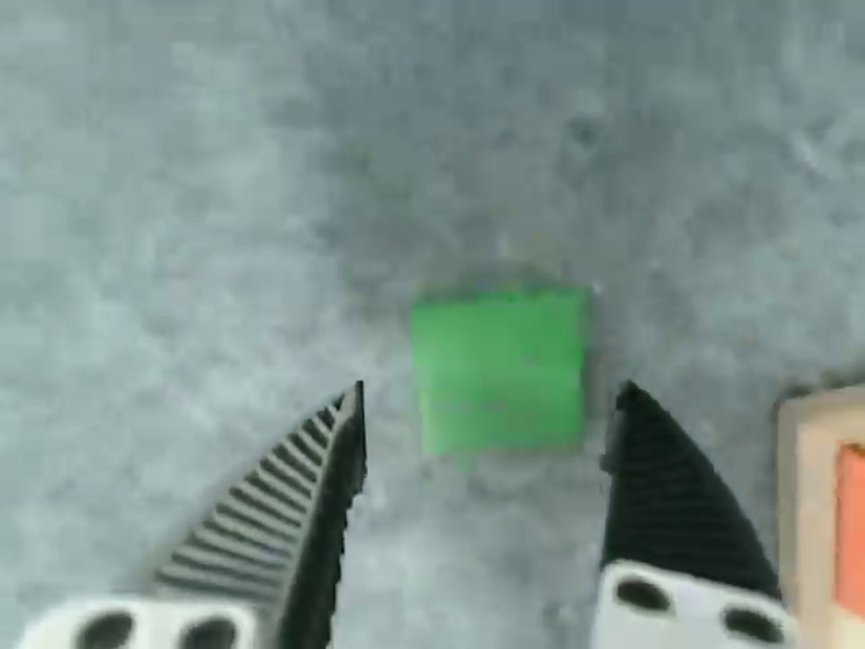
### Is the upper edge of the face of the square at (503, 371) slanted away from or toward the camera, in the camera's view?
Toward the camera

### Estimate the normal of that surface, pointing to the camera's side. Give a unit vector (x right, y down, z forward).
x=-0.02, y=0.23, z=-0.97

